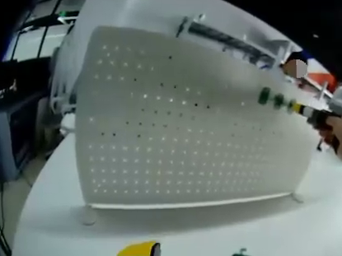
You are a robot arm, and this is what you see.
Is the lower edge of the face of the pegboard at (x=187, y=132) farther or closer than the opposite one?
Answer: Farther
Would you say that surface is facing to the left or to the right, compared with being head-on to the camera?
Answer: To the right
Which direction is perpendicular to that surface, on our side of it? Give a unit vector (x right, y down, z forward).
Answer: (0.15, 0.31, -0.94)
